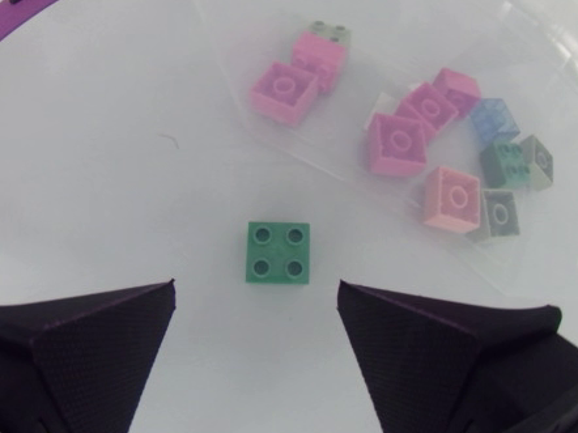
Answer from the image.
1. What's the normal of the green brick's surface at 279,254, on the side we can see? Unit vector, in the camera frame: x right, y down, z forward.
(0.02, -0.23, -0.97)
